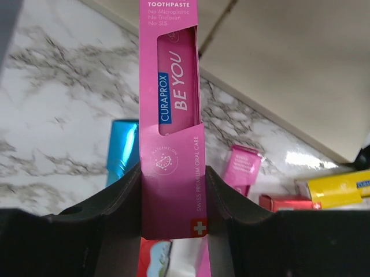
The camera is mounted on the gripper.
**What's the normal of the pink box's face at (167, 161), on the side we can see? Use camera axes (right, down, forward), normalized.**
x=0.06, y=-0.13, z=-0.99

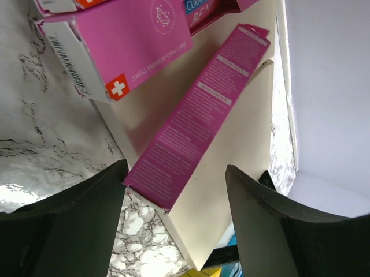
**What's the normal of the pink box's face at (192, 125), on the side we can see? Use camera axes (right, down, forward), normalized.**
x=0.24, y=-0.22, z=-0.95

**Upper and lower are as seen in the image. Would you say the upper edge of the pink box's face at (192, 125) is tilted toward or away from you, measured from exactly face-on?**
Away from me.

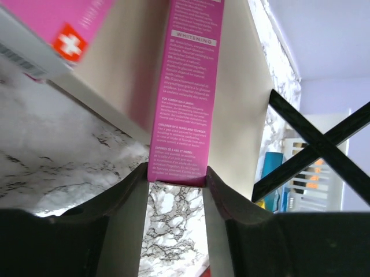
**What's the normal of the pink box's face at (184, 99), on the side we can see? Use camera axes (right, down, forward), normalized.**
x=0.25, y=-0.10, z=-0.96

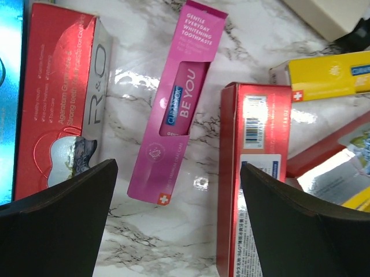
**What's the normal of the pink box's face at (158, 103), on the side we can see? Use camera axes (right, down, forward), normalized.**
x=0.16, y=0.10, z=-0.98

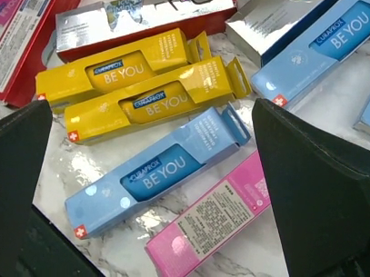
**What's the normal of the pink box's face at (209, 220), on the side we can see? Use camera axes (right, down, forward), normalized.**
x=-0.24, y=-0.13, z=-0.96

